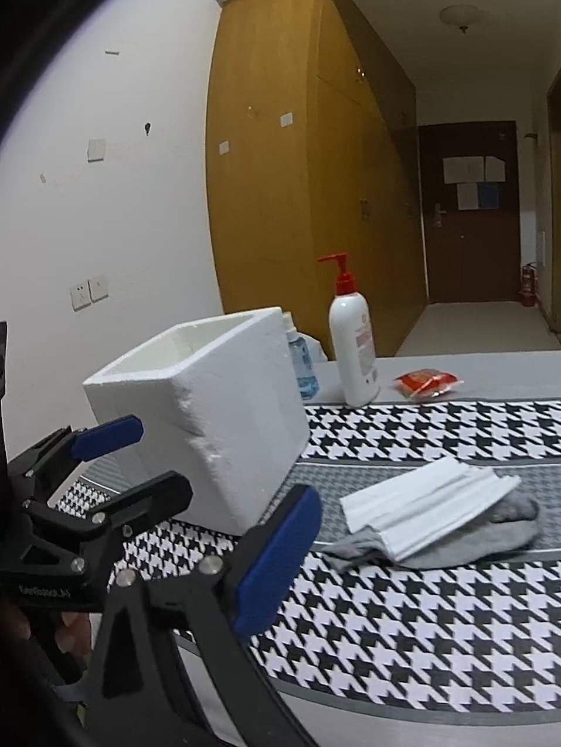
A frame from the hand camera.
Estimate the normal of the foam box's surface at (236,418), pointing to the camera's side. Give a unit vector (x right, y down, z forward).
(0.84, -0.03, -0.55)

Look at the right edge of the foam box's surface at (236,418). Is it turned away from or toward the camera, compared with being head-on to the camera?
away

